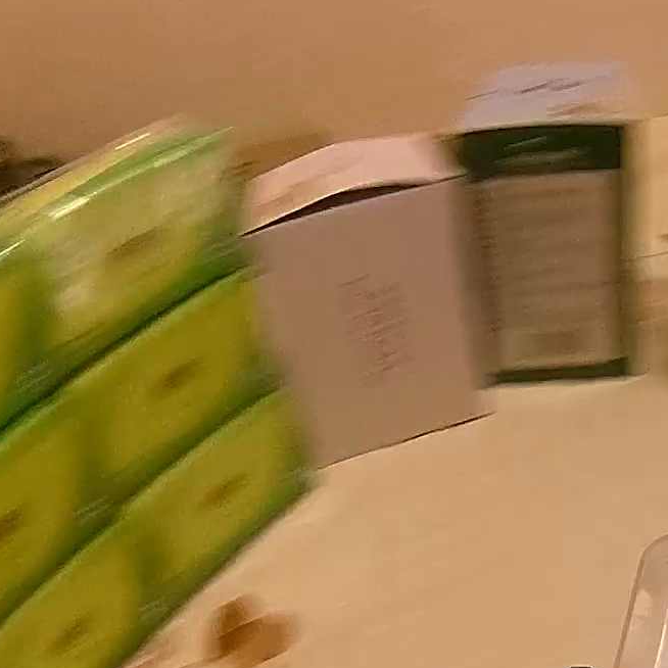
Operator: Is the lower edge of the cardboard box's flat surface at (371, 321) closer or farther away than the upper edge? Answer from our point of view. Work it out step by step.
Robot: Normal (right, down, forward): [0.11, 0.41, -0.90]
Result: Farther away.
